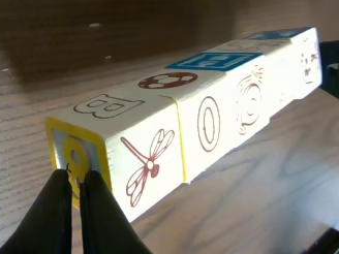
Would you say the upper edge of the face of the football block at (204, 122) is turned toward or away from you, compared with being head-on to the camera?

Toward me.

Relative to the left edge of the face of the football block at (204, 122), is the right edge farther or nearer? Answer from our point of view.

Farther.

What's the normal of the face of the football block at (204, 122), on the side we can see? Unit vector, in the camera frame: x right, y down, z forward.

(0.77, 0.17, -0.61)

